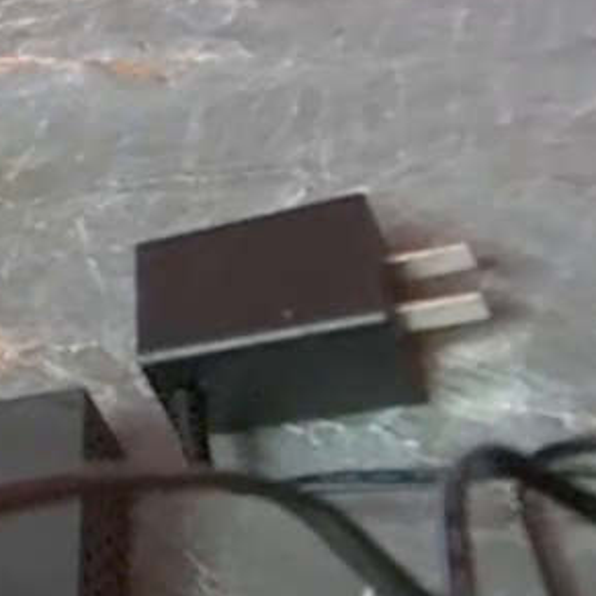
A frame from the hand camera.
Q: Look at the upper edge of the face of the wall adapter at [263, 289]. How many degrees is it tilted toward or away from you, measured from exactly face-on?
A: Away by 44°.
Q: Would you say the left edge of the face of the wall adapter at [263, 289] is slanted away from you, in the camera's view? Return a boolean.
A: True
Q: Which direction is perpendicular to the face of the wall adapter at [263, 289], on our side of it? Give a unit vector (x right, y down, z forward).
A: (-0.27, -0.66, -0.70)
